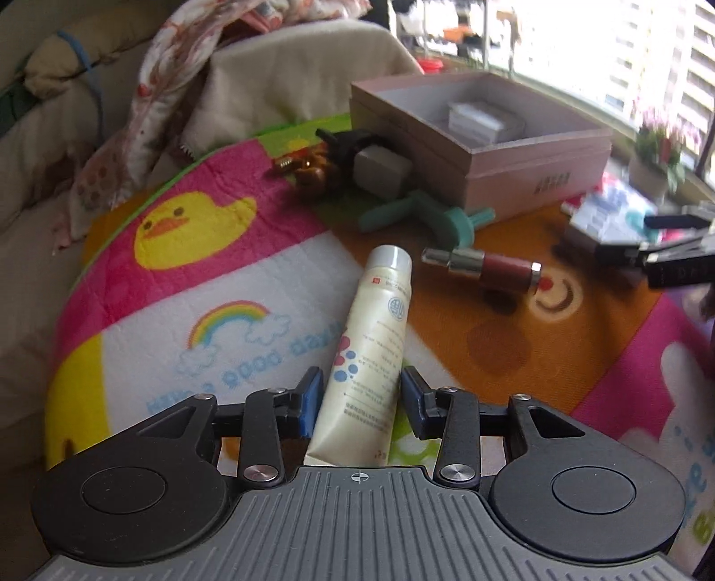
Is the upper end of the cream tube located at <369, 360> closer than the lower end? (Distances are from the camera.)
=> No.
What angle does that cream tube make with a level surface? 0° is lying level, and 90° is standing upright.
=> 3°.
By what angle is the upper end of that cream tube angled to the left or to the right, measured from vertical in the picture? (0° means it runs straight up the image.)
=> 11° right.
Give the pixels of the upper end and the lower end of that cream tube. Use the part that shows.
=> <391, 245> and <346, 474>
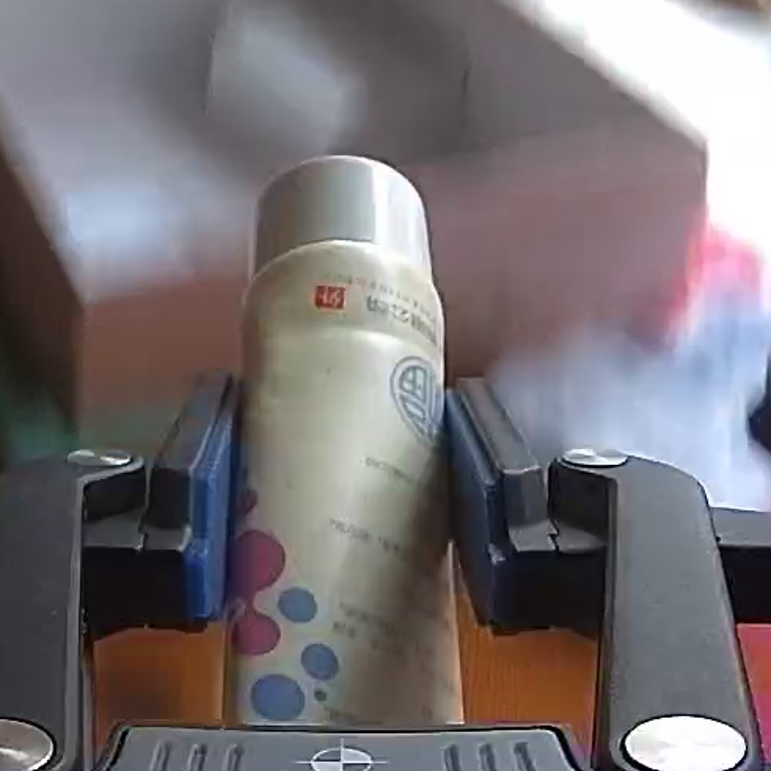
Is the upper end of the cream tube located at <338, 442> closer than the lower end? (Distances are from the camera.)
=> No.
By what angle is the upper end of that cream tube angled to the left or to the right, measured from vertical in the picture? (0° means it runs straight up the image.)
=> 2° right.
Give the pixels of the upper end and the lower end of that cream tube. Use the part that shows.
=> <346, 157> and <330, 726>
